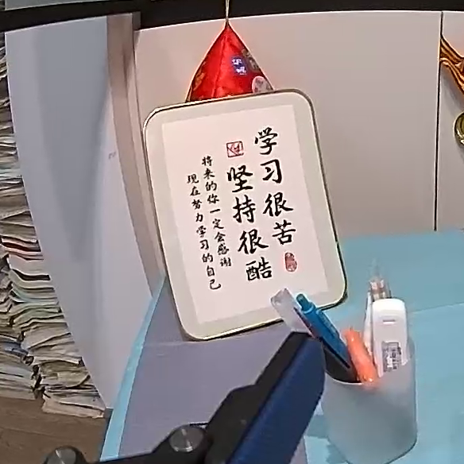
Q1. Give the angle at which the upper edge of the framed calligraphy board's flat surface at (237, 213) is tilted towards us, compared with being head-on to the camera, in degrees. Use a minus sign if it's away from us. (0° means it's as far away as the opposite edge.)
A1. -4

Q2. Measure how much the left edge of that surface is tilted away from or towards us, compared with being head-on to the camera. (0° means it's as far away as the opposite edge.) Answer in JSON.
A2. {"direction": "towards", "degrees": 5}

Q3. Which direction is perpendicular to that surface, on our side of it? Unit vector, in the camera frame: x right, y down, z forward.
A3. x=0.07, y=-0.03, z=-1.00

